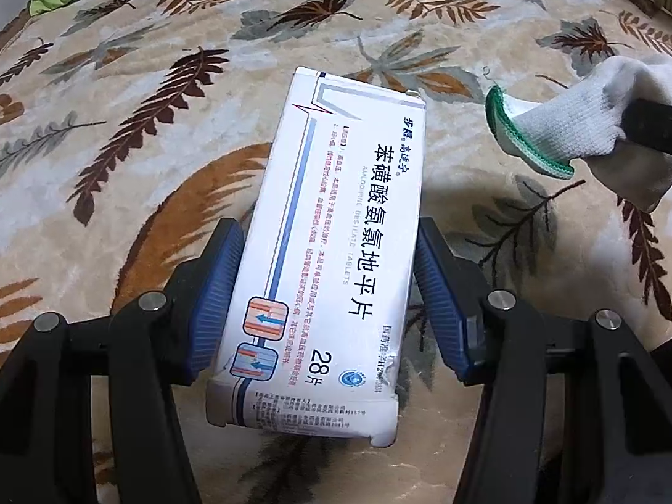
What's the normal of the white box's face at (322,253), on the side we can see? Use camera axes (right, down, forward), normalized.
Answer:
(0.09, -0.25, -0.96)
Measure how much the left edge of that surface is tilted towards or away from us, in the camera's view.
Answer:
towards by 4°
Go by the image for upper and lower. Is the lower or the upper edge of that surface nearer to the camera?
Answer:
lower
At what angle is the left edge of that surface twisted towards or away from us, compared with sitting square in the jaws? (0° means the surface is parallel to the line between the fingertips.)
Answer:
towards by 3°
